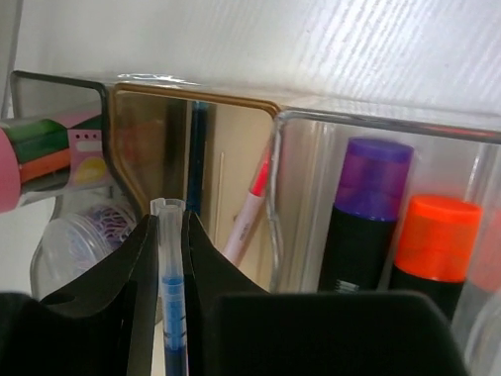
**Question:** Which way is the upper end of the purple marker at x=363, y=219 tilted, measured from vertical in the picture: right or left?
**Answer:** right

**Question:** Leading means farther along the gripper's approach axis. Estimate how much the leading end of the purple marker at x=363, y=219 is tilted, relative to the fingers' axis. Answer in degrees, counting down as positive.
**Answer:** -60

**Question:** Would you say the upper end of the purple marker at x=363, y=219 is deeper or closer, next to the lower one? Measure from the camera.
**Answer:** closer

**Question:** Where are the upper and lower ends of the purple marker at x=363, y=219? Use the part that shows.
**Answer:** x=381, y=139 and x=345, y=299

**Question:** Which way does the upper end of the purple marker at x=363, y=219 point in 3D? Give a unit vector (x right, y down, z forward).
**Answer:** [0.11, -0.92, -0.37]

